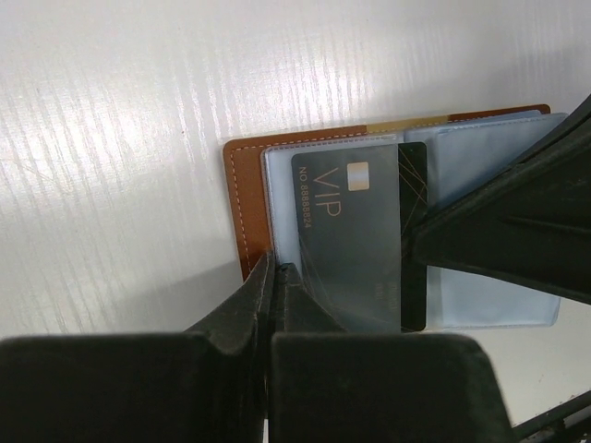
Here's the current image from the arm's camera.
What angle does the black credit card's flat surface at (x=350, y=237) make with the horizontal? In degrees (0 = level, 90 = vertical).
12 degrees
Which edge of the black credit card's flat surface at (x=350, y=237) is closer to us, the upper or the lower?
upper
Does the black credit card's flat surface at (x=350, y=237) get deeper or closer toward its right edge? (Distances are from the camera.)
deeper
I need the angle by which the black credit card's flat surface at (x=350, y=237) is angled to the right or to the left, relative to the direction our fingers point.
right by 8 degrees
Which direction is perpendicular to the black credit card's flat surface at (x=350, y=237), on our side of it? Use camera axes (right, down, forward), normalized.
[0.11, 0.23, -0.97]
